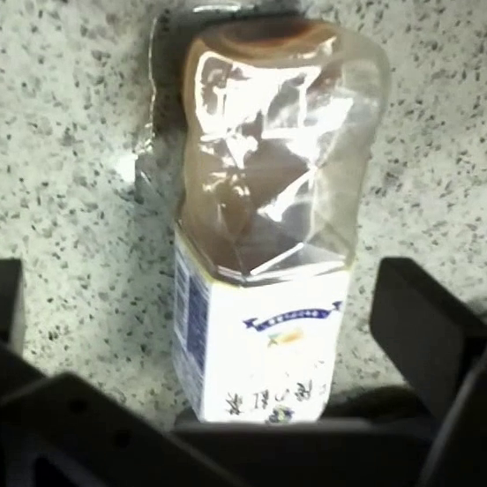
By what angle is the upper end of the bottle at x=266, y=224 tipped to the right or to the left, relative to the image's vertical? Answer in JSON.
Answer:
{"direction": "right", "degrees": 6}
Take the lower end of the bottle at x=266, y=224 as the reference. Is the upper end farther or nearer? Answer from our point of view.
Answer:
nearer
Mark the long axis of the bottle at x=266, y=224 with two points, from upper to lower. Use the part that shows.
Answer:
x=287, y=16 and x=245, y=428
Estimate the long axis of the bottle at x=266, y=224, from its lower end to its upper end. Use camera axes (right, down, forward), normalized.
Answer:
x=0.08, y=-0.91, z=-0.40
